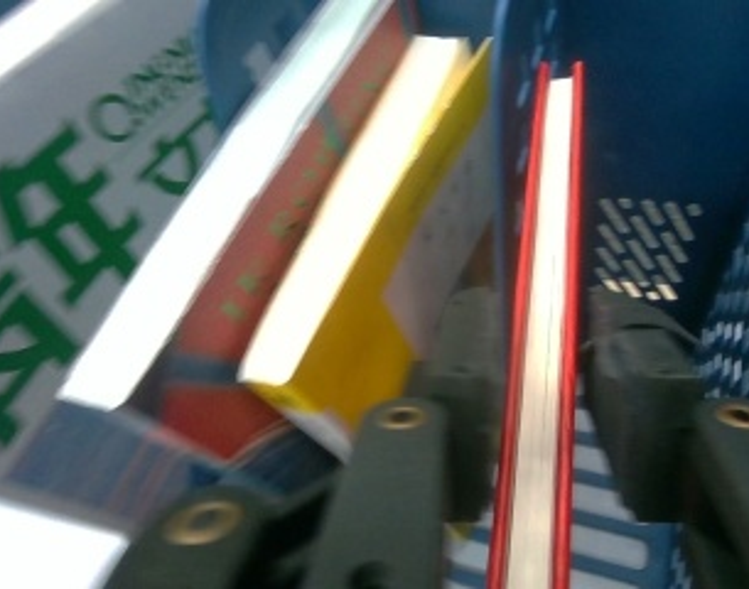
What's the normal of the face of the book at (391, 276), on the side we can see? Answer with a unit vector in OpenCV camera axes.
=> (0.84, 0.19, -0.50)
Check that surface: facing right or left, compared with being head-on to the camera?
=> right
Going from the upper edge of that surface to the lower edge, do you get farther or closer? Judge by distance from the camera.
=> farther
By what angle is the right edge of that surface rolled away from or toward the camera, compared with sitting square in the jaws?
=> away by 68 degrees
